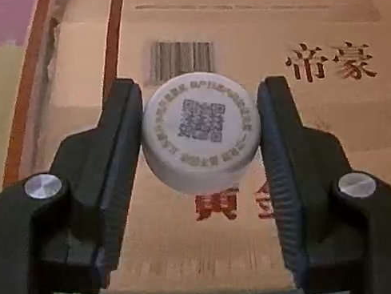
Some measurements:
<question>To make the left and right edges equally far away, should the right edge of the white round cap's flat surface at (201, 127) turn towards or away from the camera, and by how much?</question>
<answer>Turn it 5 deg towards the camera</answer>
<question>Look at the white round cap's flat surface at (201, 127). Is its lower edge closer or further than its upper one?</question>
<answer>Closer</answer>
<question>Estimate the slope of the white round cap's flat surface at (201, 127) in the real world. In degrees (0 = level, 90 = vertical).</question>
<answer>17 deg</answer>
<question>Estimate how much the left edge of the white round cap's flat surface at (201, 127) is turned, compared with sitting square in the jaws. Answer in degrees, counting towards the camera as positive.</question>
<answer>4</answer>
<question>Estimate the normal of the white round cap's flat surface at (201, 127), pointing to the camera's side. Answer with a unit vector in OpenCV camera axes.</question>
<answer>x=0.07, y=-0.16, z=-0.98</answer>
